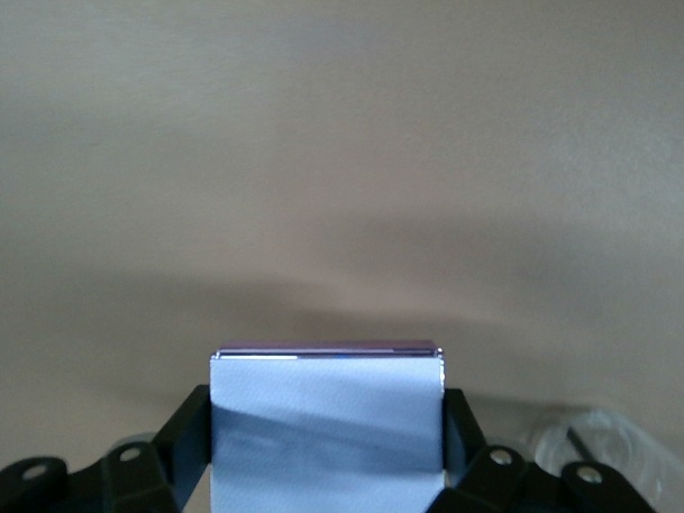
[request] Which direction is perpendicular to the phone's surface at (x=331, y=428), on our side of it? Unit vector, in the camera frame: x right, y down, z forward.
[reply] [-0.03, 0.01, -1.00]
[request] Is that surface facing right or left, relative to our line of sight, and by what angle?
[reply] 3° left
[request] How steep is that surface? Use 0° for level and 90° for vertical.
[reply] 13°
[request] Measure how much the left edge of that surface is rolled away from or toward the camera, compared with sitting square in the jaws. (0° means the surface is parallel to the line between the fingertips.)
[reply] 0°
